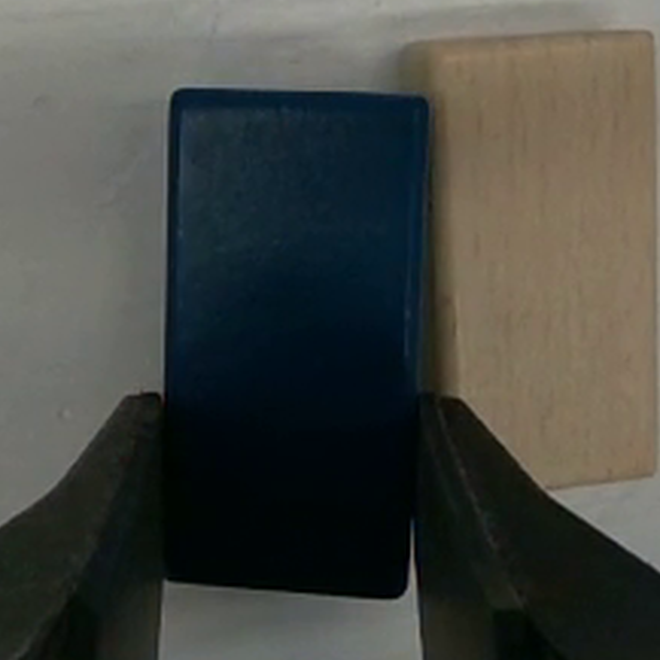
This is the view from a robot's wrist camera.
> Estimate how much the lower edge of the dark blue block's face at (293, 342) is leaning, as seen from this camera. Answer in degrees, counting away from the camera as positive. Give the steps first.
Normal (right, down, forward): x=0.02, y=0.18, z=-0.98
Result: 11
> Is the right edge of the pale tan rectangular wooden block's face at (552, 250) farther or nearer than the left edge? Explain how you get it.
Normal (right, down, forward): x=0.18, y=0.23, z=-0.96
Result: farther
